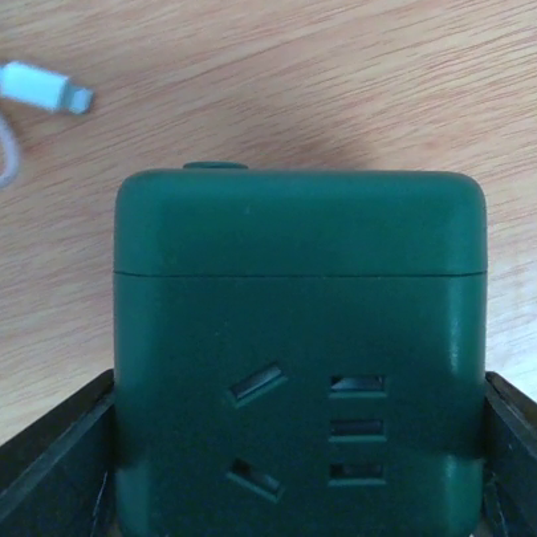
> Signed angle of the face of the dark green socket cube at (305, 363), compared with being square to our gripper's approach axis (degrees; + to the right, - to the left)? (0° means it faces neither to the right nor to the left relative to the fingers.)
3
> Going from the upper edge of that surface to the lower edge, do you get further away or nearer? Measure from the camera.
Further away
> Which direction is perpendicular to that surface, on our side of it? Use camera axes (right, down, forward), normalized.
(-0.03, 0.08, -1.00)
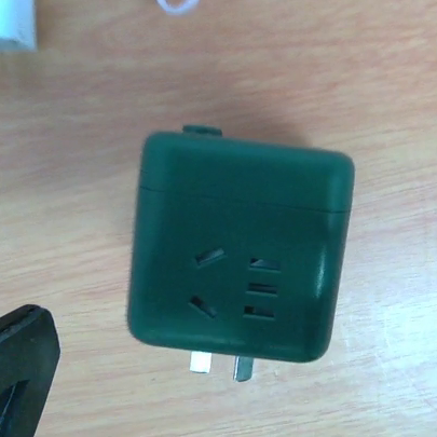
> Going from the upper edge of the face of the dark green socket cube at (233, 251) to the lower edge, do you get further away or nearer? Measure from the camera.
Further away
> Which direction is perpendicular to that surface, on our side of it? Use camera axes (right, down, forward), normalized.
(-0.09, 0.19, -0.98)
